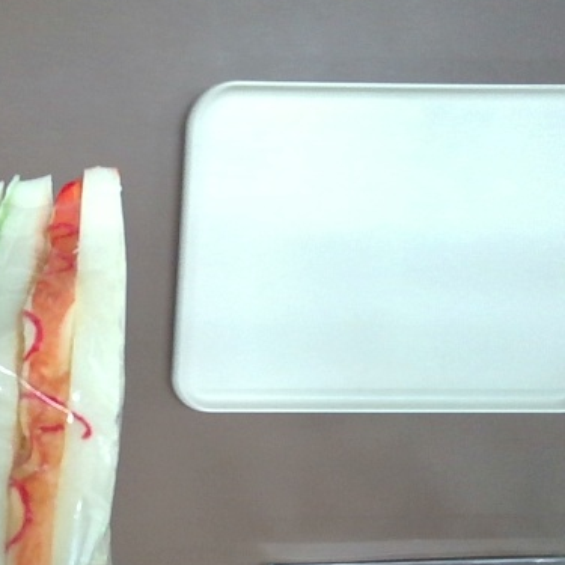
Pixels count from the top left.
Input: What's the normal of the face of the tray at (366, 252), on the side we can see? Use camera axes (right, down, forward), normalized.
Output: x=0.31, y=0.21, z=-0.93
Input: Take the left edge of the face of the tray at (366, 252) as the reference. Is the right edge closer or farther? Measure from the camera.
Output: Farther
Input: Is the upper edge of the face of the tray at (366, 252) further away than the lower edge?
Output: No
